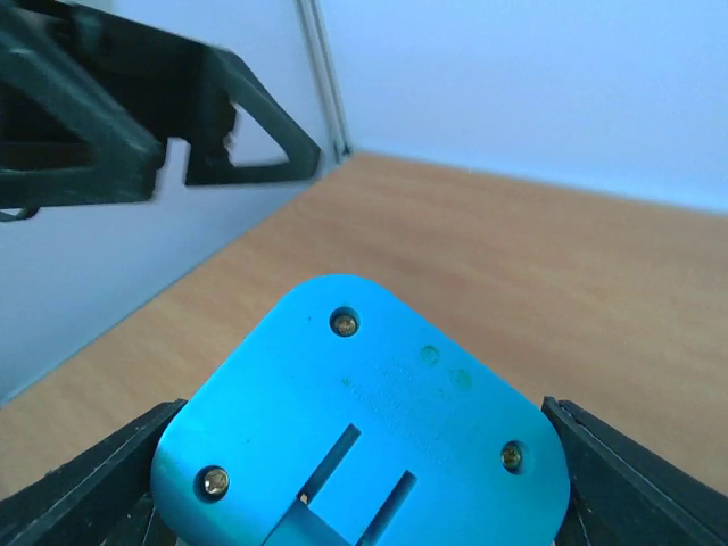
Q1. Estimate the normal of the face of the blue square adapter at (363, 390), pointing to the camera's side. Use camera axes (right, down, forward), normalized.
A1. x=0.07, y=-0.43, z=-0.90

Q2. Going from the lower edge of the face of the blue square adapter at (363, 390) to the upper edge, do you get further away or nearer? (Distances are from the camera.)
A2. Further away.

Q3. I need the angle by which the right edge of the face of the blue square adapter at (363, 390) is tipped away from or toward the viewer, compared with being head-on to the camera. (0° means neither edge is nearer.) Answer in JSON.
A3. {"direction": "away", "degrees": 4}

